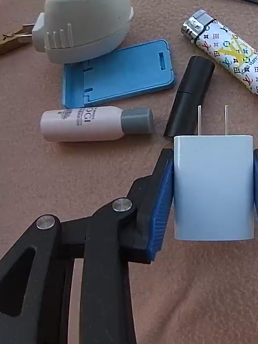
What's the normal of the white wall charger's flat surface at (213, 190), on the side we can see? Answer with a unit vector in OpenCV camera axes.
x=-0.31, y=-0.04, z=-0.95
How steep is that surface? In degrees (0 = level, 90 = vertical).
4°
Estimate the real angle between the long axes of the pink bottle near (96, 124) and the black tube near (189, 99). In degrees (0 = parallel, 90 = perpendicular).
66°
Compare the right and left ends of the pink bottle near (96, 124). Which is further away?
the left end
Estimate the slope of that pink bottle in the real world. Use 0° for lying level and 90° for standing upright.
5°
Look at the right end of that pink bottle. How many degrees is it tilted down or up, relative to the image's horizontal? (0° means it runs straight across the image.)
up by 3°
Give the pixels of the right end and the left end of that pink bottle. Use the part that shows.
(153, 120) and (40, 127)
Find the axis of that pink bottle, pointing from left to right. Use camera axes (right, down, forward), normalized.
x=0.97, y=-0.07, z=-0.22
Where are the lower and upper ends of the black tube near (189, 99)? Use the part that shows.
(174, 141) and (204, 57)
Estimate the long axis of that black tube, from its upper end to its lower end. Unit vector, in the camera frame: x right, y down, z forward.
x=-0.34, y=0.94, z=0.05
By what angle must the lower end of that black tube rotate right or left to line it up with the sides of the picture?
turn it right by 20°
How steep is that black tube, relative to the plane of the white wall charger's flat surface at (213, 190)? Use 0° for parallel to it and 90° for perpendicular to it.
1°
